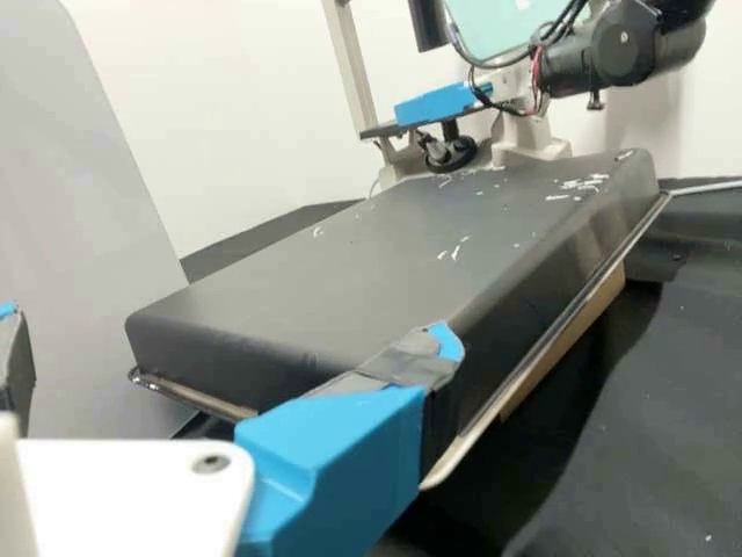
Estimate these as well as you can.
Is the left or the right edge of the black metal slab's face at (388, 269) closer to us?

right

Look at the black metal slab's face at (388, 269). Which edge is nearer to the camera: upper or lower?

lower

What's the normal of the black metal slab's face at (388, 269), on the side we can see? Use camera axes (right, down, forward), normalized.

[-0.26, -0.91, -0.33]

